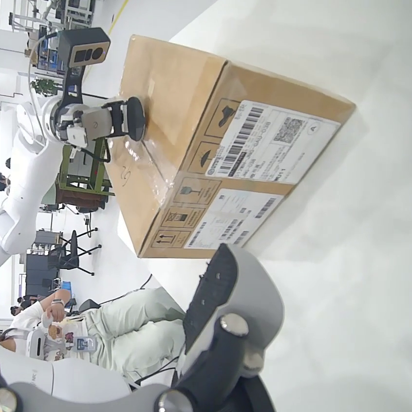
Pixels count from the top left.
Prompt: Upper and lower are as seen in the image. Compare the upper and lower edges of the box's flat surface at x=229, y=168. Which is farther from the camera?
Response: lower

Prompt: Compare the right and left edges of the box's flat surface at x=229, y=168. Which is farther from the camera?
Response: right

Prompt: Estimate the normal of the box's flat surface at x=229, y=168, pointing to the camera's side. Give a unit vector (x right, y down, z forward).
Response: x=0.39, y=0.60, z=-0.70

